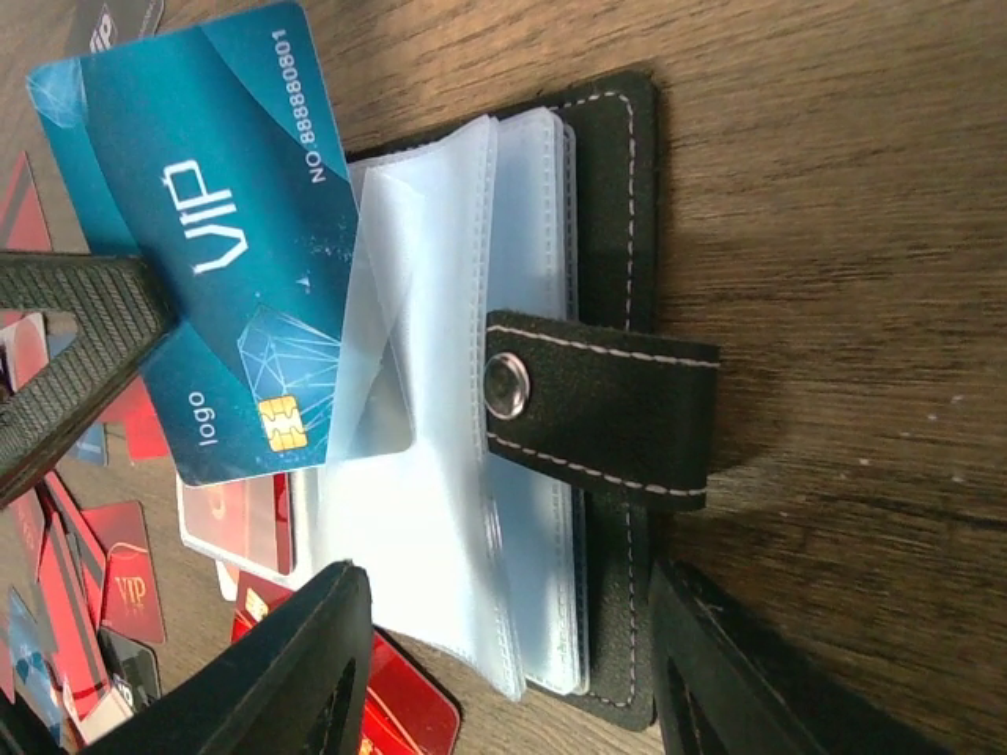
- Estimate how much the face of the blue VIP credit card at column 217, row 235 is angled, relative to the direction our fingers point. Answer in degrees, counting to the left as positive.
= -1
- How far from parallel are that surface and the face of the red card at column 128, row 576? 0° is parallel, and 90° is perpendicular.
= 39°
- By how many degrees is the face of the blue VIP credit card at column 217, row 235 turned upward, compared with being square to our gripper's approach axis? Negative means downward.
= 12
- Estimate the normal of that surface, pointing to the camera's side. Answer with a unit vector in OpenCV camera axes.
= (0.01, 0.23, -0.97)
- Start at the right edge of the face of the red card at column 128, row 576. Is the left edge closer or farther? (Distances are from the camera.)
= farther
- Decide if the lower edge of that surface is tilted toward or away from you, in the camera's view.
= away
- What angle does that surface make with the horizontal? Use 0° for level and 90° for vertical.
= 1°
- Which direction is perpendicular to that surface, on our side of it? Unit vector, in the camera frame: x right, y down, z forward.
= (-0.61, 0.10, -0.78)
